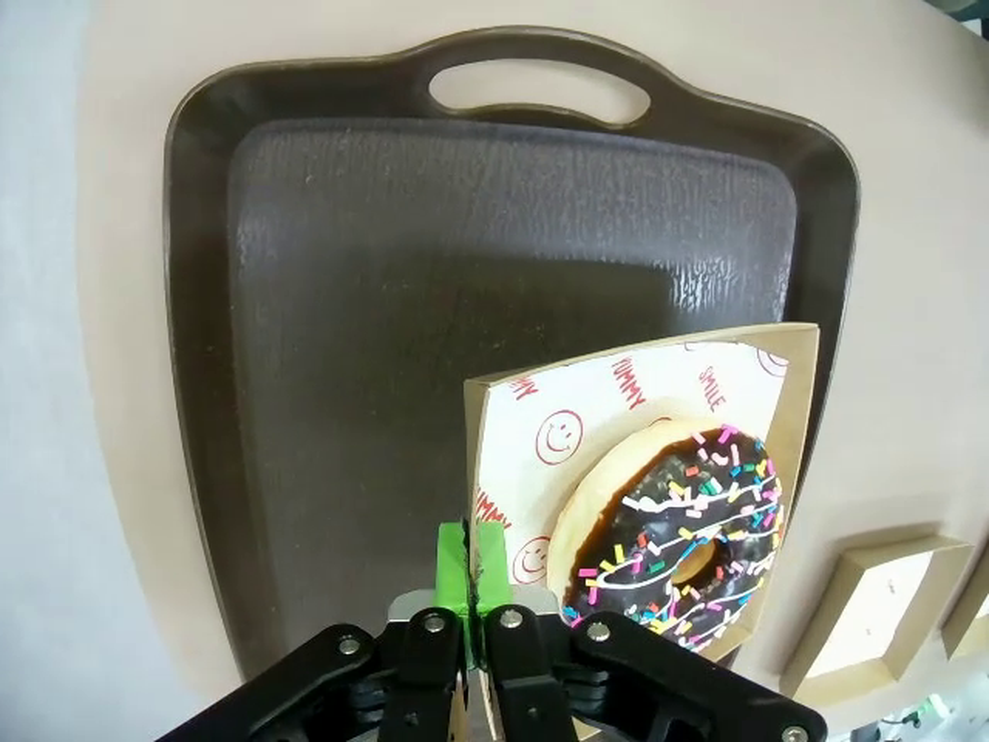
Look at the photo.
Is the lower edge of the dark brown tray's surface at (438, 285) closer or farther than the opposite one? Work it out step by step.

Normal (right, down, forward): x=0.10, y=0.31, z=-0.95
Result: Farther

